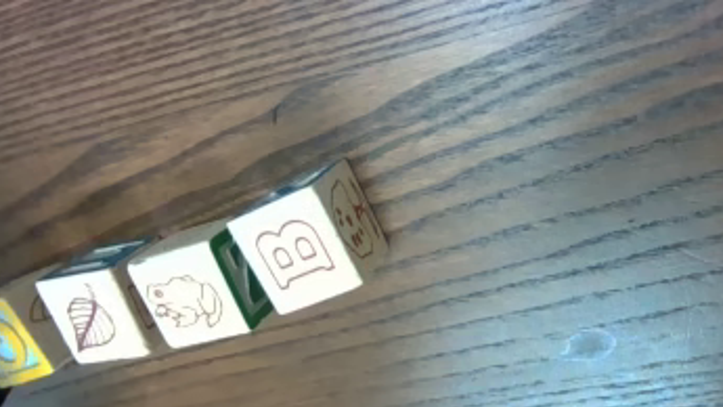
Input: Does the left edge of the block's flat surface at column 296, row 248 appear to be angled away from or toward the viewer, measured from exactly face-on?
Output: away from the viewer
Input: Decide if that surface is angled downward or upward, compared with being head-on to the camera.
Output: downward
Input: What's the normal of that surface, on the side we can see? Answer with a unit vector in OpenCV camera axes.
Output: (-0.31, 0.28, -0.91)
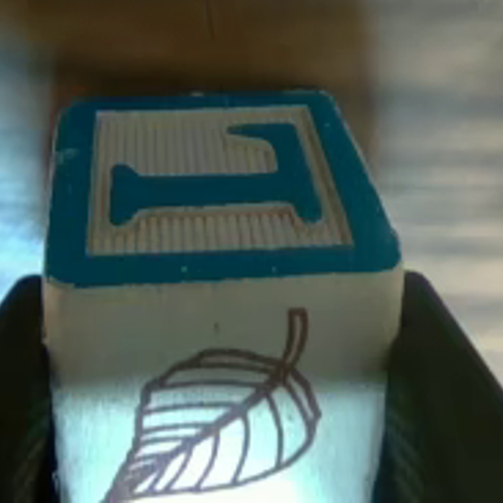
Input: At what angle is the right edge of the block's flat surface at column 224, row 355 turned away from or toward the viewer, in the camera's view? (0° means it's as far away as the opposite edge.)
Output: 7 degrees away from the viewer
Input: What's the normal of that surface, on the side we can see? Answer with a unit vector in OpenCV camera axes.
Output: (0.12, 0.53, -0.84)
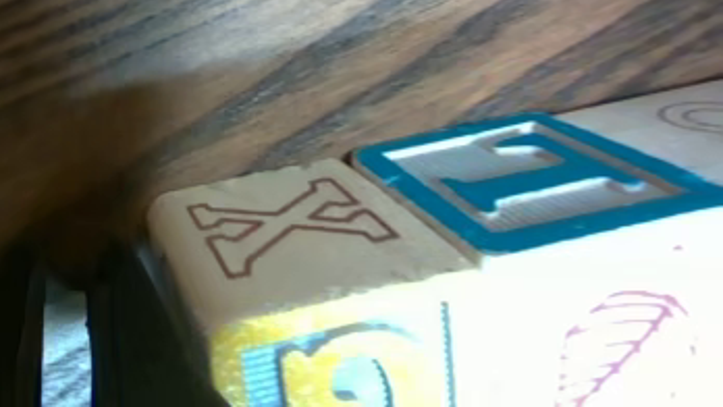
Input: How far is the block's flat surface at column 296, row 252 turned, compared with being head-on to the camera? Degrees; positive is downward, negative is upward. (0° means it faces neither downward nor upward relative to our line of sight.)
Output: -50
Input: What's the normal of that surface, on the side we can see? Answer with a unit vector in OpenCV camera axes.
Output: (0.01, -0.81, -0.59)
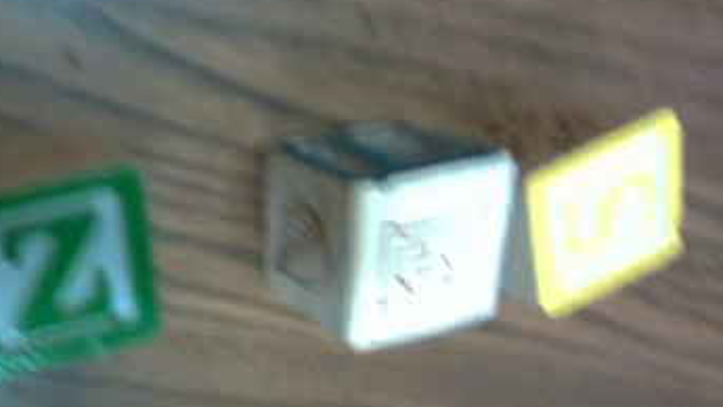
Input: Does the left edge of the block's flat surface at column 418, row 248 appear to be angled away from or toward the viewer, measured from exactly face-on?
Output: toward the viewer
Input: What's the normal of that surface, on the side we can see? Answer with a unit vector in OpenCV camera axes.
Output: (0.57, 0.30, -0.77)
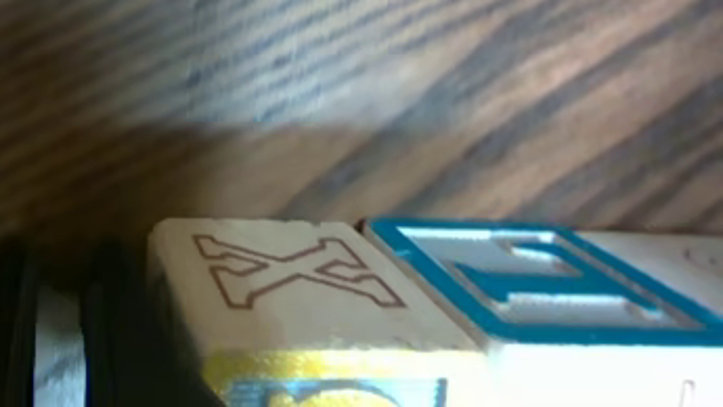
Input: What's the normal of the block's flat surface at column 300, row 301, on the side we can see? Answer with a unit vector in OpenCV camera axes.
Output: (0.16, -0.88, -0.45)
